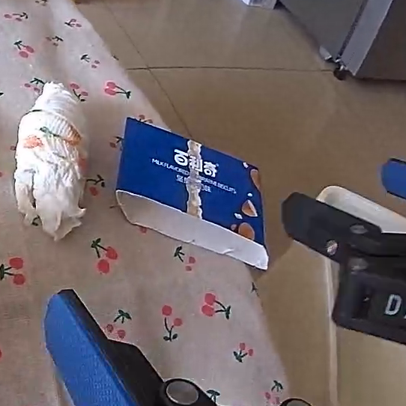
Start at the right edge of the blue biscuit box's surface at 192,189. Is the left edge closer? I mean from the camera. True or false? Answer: True
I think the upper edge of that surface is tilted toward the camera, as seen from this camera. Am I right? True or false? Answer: False
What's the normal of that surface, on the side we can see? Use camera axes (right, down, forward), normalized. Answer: [0.46, -0.56, -0.68]
